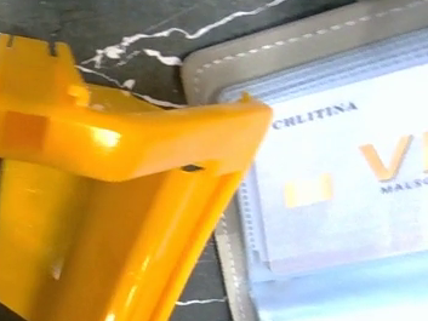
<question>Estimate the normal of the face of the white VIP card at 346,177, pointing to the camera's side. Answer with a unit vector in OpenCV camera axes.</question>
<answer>x=0.27, y=0.40, z=-0.88</answer>
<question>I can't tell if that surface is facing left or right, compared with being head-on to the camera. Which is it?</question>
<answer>Right</answer>
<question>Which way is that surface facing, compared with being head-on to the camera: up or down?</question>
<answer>Down</answer>
